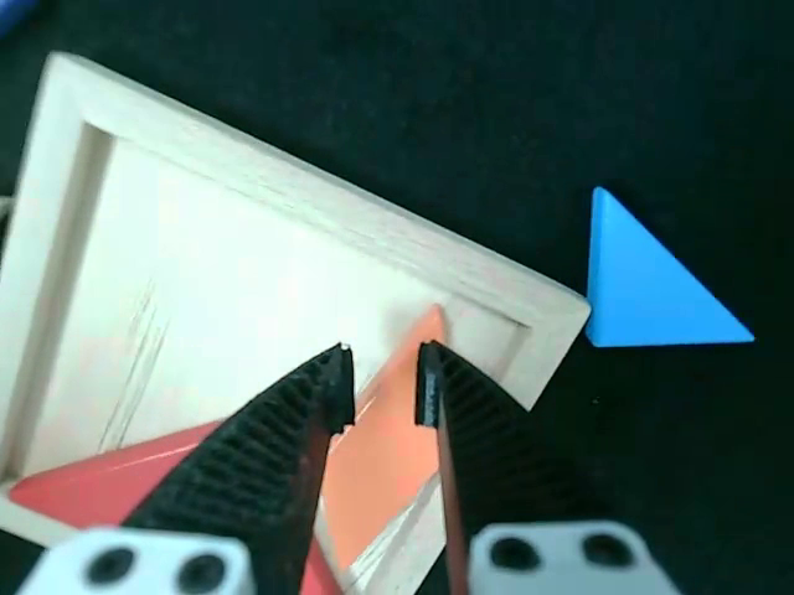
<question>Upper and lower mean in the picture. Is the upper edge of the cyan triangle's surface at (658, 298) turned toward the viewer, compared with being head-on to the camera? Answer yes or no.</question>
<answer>yes</answer>
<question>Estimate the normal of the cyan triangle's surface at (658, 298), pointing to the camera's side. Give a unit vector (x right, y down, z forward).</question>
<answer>(-0.07, 0.35, -0.93)</answer>
